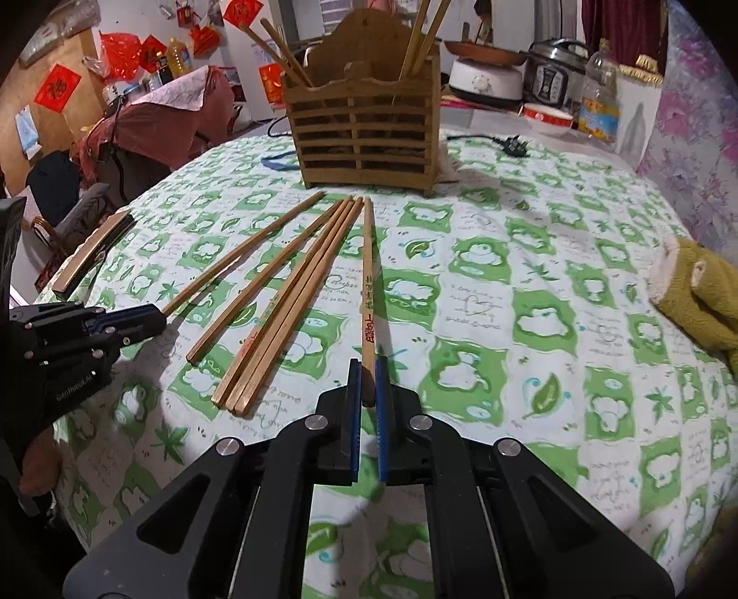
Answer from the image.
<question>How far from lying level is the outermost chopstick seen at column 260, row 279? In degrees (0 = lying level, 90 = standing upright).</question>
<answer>0 degrees.</answer>
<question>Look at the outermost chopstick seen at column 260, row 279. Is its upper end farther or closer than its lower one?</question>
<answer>Farther.</answer>
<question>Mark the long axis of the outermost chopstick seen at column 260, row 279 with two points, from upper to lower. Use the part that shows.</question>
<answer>column 339, row 203 and column 188, row 361</answer>
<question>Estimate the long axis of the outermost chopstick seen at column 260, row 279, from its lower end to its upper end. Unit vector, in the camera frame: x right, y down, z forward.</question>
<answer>x=0.45, y=-0.69, z=0.57</answer>
